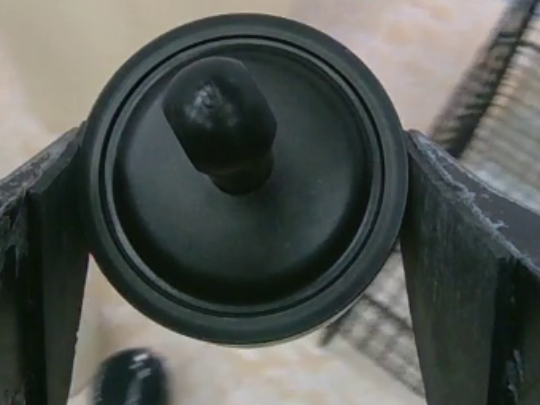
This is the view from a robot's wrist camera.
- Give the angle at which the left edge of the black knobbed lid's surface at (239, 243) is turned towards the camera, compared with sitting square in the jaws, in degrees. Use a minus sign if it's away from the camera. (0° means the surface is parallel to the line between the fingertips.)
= 0
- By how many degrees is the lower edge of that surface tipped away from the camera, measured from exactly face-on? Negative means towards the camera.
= -2
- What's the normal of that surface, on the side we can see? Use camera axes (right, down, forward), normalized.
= [0.01, -0.08, -1.00]
